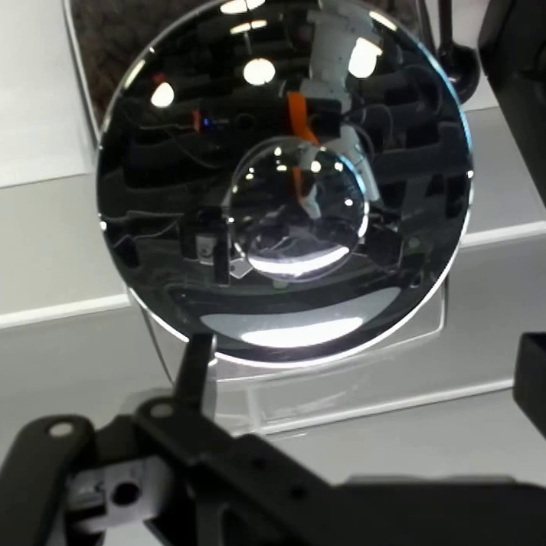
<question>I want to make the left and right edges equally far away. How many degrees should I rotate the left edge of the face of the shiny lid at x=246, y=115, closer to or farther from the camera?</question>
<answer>turn it farther from the camera by 6 degrees</answer>
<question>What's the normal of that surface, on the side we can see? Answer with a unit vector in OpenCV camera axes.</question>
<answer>x=0.15, y=0.32, z=-0.94</answer>
